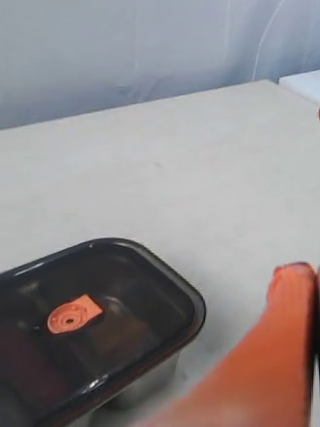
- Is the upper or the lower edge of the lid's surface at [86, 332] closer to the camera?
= the lower edge
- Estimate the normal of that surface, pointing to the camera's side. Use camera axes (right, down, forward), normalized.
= x=0.05, y=-0.79, z=-0.62
